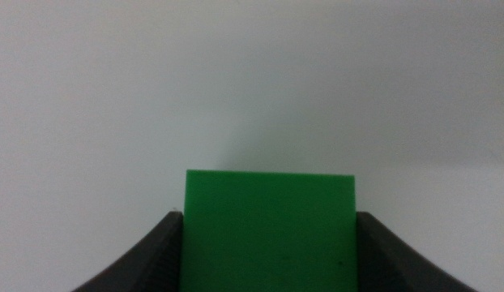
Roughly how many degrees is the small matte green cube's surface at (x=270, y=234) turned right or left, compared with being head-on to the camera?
4° right
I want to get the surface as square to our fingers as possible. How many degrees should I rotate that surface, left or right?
0°
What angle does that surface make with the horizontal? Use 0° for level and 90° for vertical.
8°
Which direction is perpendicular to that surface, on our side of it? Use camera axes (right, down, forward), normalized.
x=0.02, y=-0.25, z=-0.97
